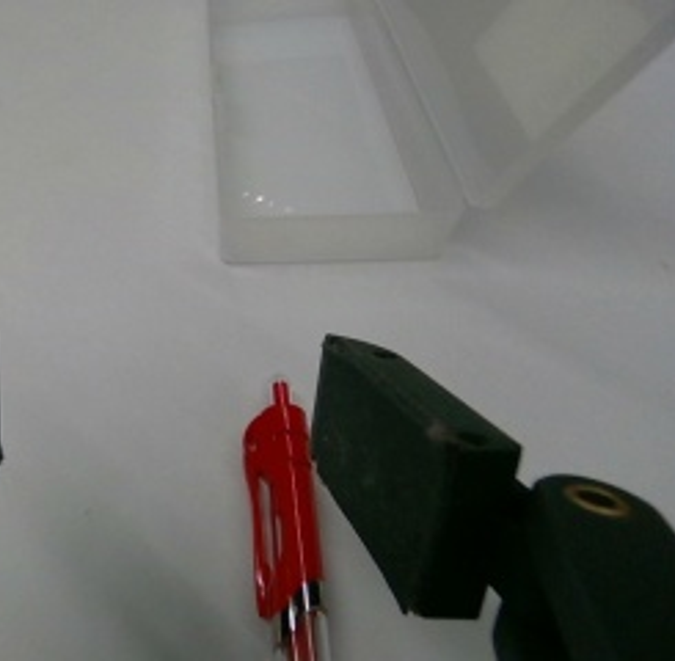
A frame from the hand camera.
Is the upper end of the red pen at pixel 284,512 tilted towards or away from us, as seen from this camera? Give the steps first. Ends: upper 274,381; lower 294,659
Axis, lower to upper (right, down, forward): [-0.12, -0.82, 0.56]
Result: Away from us
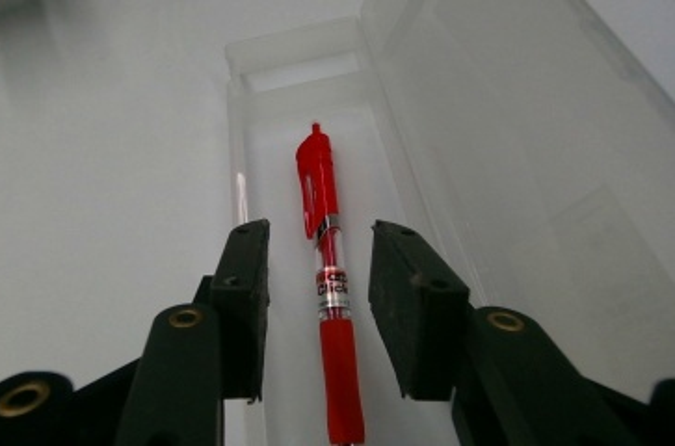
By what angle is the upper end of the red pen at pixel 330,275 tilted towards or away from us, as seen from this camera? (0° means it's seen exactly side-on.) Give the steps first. Ends: upper 311,124; lower 350,444
Axis, lower to upper (right, down, forward): [-0.12, -0.86, 0.49]
Result: 26° away from us
